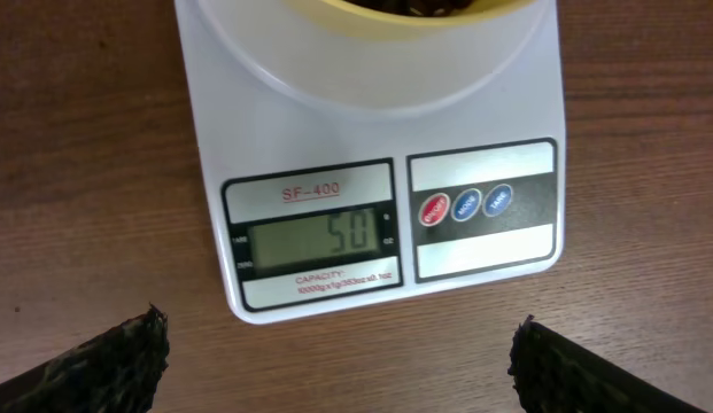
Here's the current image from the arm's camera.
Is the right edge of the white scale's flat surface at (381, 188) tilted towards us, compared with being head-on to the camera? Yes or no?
no
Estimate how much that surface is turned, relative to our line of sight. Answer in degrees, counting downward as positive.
8
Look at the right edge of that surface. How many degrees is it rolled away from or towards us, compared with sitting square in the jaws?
9° away
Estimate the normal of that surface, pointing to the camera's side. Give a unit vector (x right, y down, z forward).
x=0.18, y=0.18, z=-0.97
